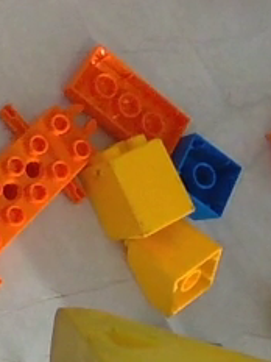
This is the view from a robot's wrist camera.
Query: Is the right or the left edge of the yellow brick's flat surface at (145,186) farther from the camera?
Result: right
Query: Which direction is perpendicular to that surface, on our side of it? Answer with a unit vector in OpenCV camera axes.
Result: x=0.55, y=-0.16, z=-0.82
